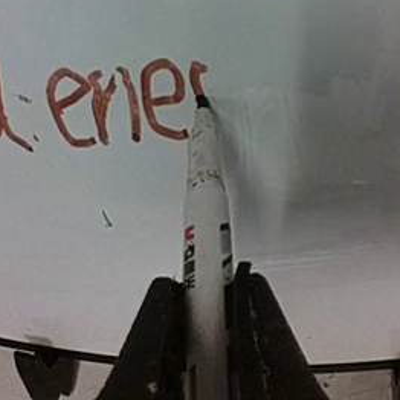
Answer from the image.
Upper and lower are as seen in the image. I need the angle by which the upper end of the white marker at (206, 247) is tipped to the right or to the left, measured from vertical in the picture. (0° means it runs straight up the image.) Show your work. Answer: Ends: upper (204, 95); lower (207, 399)
Result: To the left by 1°
